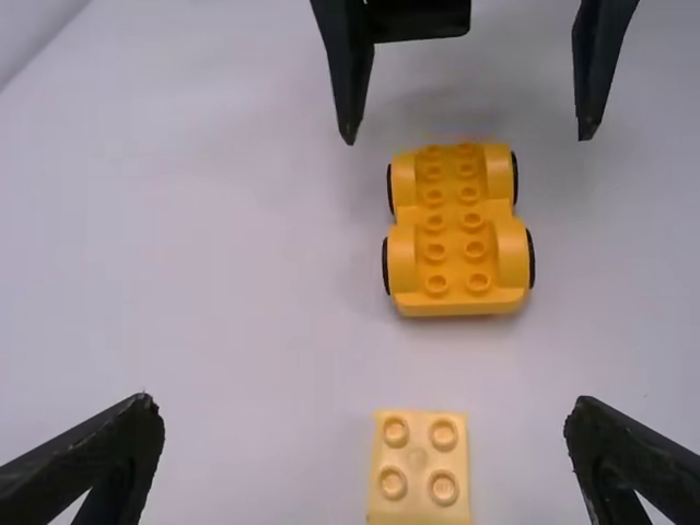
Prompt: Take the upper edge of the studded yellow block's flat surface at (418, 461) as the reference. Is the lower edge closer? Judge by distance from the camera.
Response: yes

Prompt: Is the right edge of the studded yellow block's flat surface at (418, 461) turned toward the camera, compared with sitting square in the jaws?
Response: yes

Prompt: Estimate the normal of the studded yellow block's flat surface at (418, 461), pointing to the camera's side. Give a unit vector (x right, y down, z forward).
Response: (-0.21, -0.56, -0.80)

